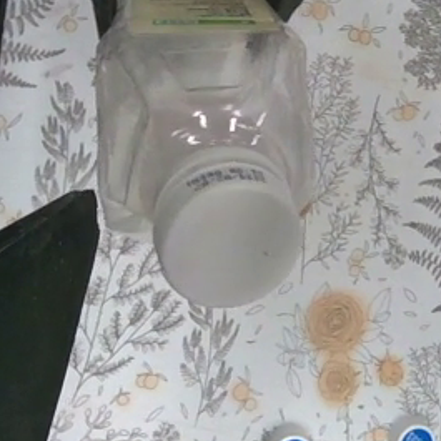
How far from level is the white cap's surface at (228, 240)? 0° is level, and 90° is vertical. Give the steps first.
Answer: Normal (right, down, forward): x=0.11, y=0.52, z=-0.85
Up: x=0.14, y=0.16, z=-0.98
Result: 22 degrees
